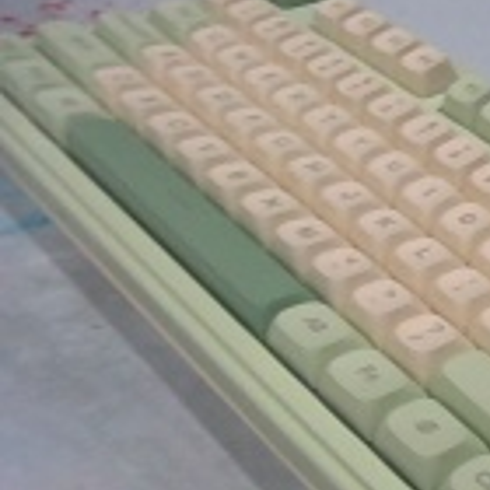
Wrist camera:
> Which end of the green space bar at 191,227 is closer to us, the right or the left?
right
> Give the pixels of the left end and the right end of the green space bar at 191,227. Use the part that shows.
76,118 and 287,319
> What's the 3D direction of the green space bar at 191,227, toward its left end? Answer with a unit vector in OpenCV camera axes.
[-0.42, -0.45, 0.79]
